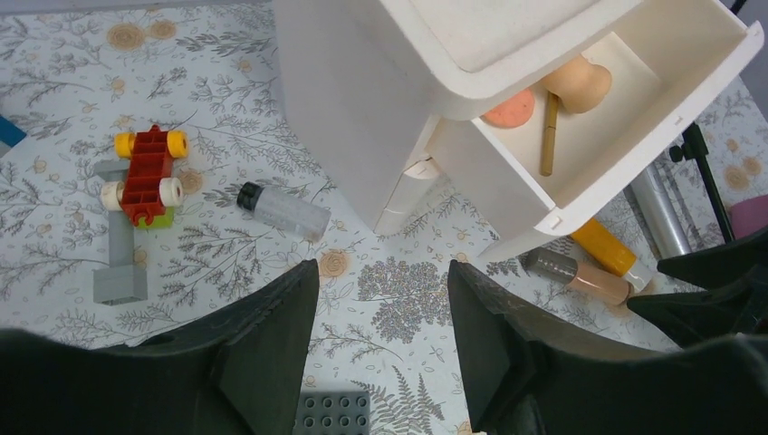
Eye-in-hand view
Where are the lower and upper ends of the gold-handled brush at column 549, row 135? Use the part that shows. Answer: column 545, row 176 and column 553, row 92
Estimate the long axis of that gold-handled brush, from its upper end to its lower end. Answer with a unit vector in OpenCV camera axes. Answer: x=-0.23, y=0.92, z=-0.33
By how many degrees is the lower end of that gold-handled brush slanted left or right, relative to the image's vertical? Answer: 6° left
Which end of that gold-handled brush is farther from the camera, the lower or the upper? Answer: The upper end
